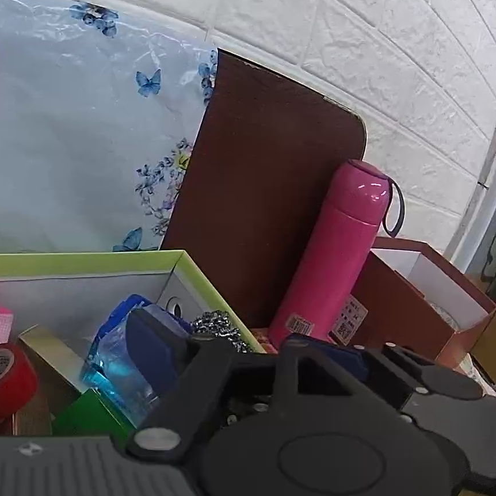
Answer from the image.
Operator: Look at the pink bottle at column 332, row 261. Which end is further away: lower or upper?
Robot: lower
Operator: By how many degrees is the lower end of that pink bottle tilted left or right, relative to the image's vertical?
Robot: 25 deg left
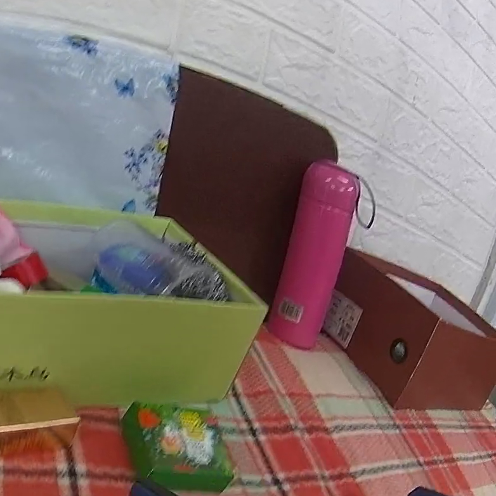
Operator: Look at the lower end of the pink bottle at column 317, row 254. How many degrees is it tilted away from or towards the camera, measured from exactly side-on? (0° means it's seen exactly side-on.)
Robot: 7 deg away
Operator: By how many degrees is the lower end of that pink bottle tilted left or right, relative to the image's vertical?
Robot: 15 deg left
